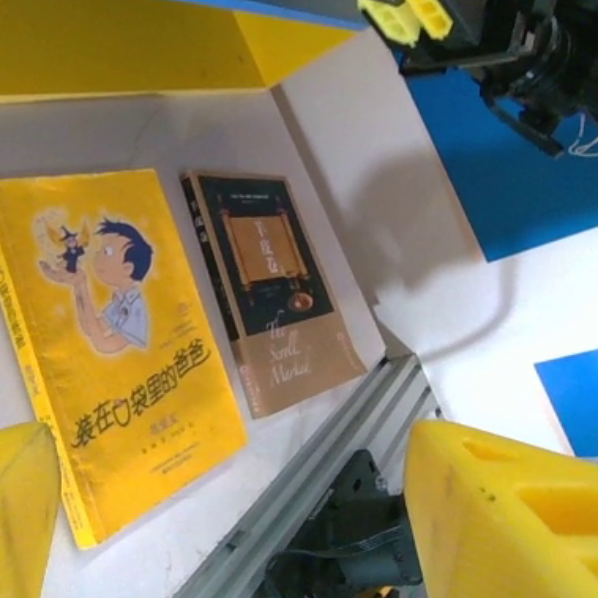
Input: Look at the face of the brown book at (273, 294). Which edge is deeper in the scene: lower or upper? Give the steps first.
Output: Normal (right, down, forward): x=0.77, y=-0.30, z=-0.56
Result: upper
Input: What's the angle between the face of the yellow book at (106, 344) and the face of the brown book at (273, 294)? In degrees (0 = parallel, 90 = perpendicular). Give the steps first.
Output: Normal (right, down, forward): x=0.78, y=-0.28, z=-0.56
Other normal: x=0.77, y=-0.30, z=-0.56
Result: 1 deg
